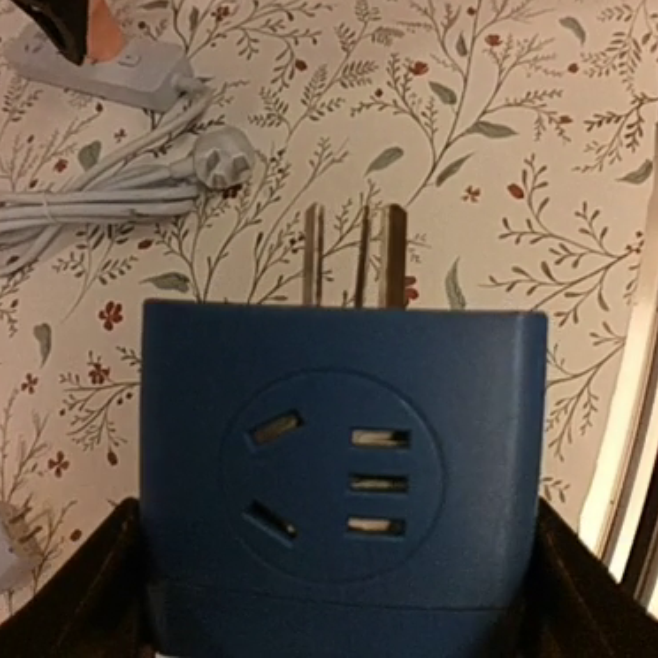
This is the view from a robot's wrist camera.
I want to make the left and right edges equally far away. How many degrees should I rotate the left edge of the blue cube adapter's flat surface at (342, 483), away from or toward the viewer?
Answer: Turn it 8 degrees toward the viewer
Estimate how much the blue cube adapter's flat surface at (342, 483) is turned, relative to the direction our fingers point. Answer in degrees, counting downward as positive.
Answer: -35
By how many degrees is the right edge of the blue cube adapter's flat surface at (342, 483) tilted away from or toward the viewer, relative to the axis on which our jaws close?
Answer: 8 degrees toward
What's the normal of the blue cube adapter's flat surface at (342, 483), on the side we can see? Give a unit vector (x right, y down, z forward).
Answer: [-0.15, 0.00, -0.99]
